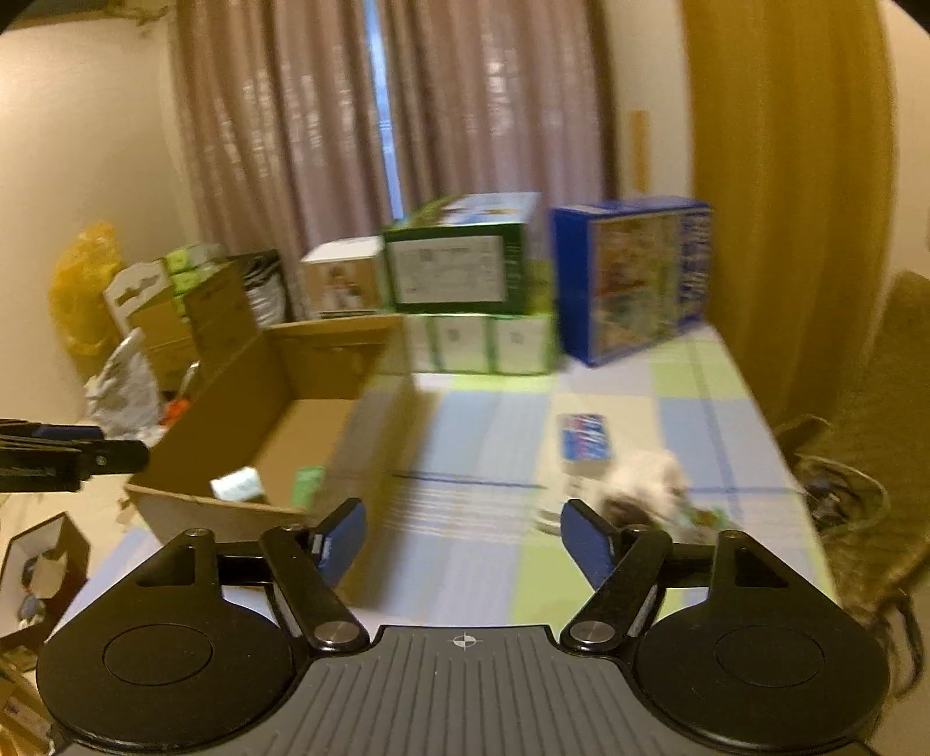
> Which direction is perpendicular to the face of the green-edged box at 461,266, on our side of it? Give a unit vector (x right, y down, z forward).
(-0.22, 0.52, -0.82)
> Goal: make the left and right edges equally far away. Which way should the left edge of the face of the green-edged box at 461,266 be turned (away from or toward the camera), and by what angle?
Turn it 14° toward the camera
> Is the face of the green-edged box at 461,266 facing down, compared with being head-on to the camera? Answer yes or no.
Yes
